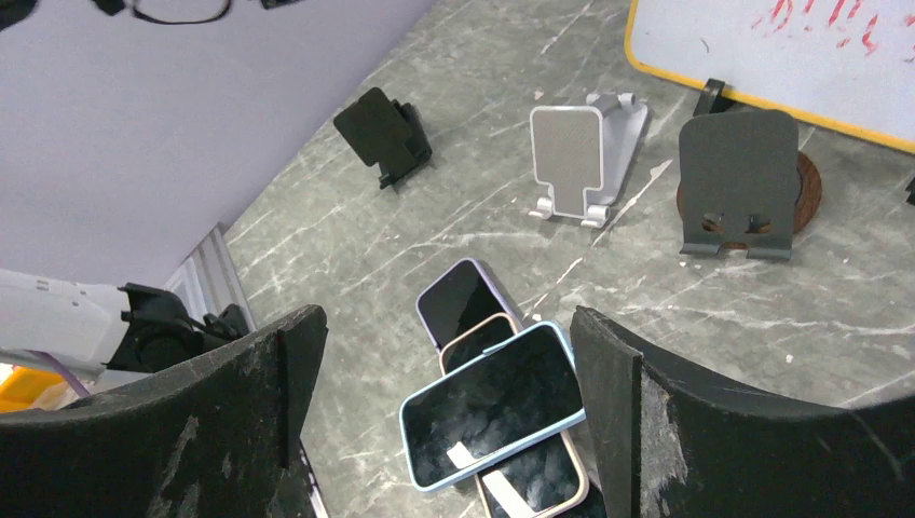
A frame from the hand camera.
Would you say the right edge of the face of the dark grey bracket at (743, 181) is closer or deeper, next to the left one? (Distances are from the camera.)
Closer.
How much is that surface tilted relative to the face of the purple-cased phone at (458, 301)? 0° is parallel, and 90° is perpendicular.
57°.
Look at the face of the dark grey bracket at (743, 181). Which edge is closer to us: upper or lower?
Upper.
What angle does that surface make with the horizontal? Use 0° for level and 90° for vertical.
57°.
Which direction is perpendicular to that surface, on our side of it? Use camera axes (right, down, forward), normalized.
[-0.57, 0.51, -0.64]
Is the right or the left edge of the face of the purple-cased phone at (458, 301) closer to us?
Right.
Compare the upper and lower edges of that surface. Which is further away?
Upper.
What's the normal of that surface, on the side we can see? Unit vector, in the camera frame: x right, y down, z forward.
[-0.53, -0.44, -0.72]
